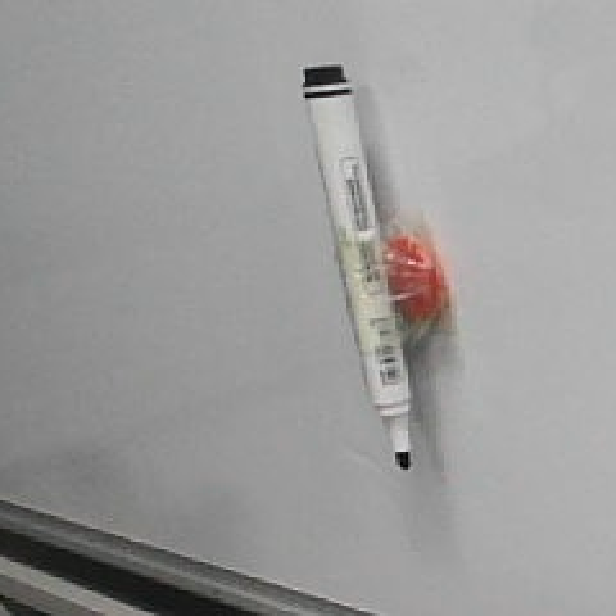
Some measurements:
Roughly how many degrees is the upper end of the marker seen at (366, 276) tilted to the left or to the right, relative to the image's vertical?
To the left by 12 degrees

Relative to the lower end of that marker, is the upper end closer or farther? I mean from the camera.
Closer

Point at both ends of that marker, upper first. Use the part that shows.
(321, 66) and (406, 468)

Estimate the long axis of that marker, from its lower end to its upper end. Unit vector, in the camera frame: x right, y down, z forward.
[-0.18, -0.97, -0.18]

